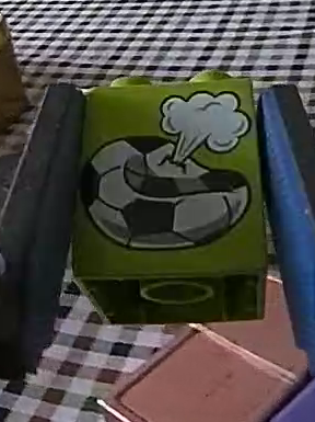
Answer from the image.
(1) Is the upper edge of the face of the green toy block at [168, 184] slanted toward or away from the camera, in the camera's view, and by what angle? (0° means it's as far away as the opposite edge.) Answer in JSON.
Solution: {"direction": "away", "degrees": 26}
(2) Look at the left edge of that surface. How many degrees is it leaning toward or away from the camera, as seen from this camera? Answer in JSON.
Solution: {"direction": "away", "degrees": 7}
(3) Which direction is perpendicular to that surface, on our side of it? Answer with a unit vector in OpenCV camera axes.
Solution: x=-0.12, y=-0.40, z=-0.91
